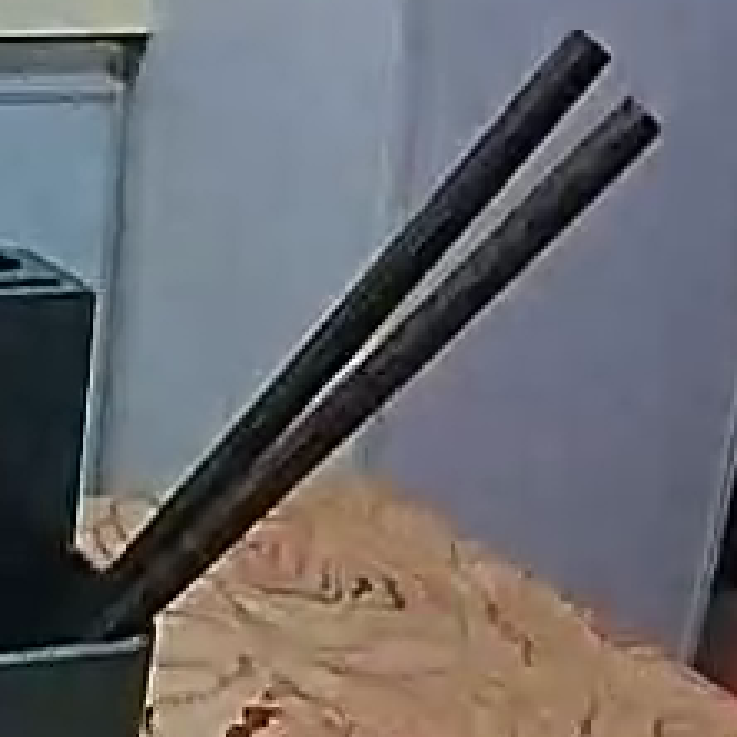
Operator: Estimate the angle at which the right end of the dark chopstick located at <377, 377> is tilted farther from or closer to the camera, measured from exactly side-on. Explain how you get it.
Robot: Ends: right <650, 113>; left <95, 637>
Axis, left to right (right, down, forward): (0.73, -0.67, -0.14)
Result: 8 degrees closer
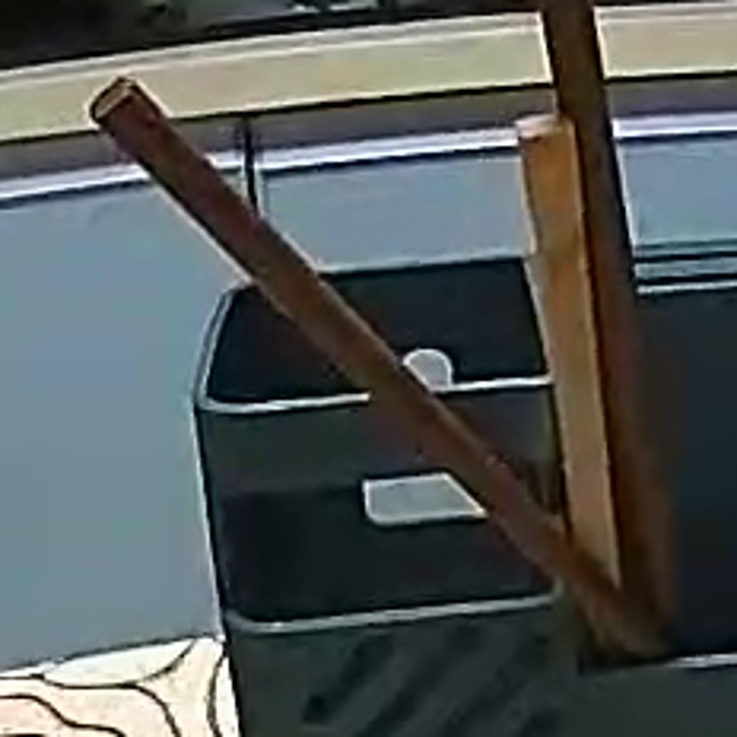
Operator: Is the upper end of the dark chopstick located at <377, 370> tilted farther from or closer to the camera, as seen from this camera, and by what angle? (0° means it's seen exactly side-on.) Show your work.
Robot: Ends: upper <102, 91>; lower <653, 652>
Axis, lower to upper (right, down, forward): (-0.60, -0.61, -0.52)
Result: 33 degrees closer
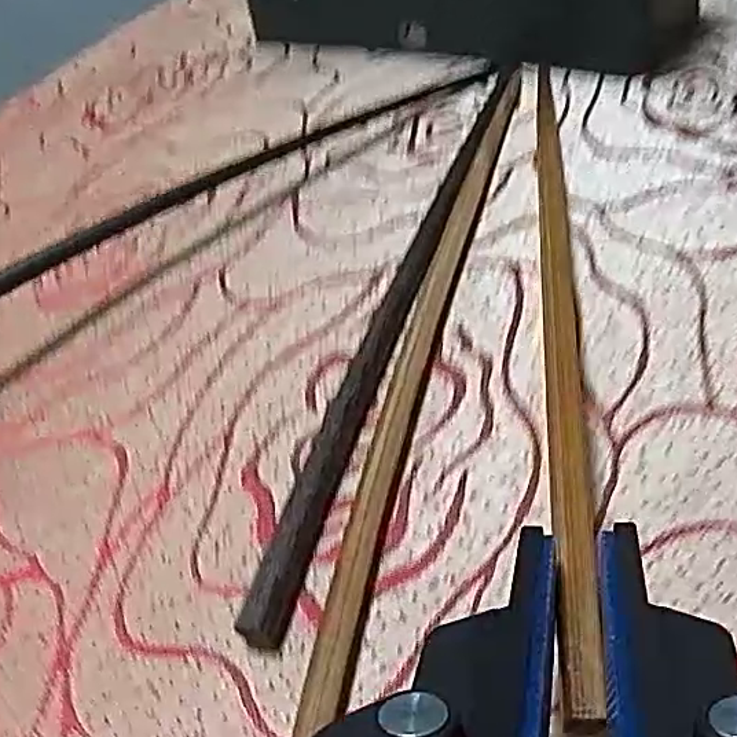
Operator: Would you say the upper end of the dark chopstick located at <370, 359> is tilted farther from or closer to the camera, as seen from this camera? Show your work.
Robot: Ends: upper <504, 78>; lower <253, 645>
Axis, lower to upper (right, down, forward): (0.30, -0.67, 0.68)
Result: Farther
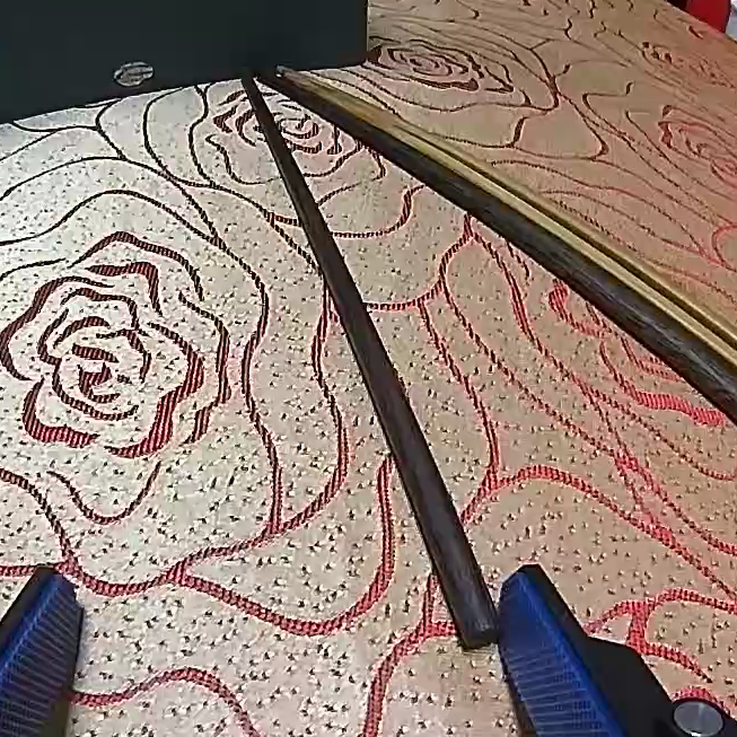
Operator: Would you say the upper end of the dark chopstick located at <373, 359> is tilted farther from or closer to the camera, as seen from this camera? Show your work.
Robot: Ends: upper <246, 78>; lower <487, 646>
Axis, lower to upper (right, down, forward): (-0.29, -0.70, 0.65)
Result: Farther
